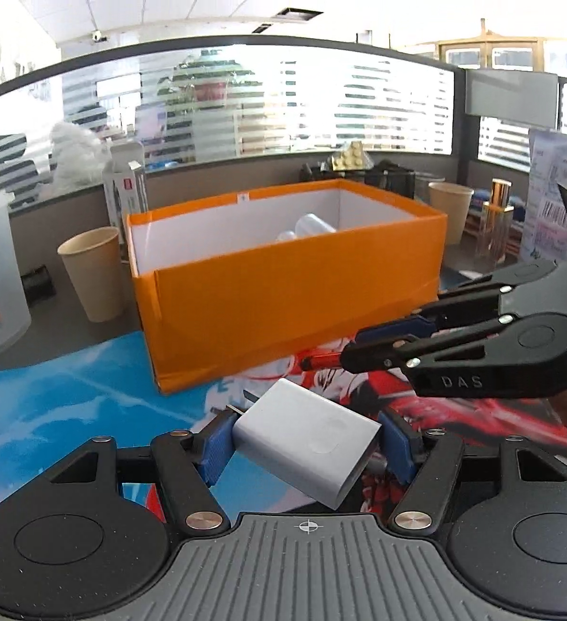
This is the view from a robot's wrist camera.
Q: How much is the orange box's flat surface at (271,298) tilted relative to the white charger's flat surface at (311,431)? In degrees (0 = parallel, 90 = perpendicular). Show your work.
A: Normal (right, down, forward): [0.40, 0.43, -0.81]
Other normal: [-0.13, -0.78, -0.62]
Result: 83 degrees.
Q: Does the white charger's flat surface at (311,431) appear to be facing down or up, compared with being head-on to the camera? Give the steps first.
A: Normal (right, down, forward): [-0.13, -0.78, -0.62]
Result: Up.
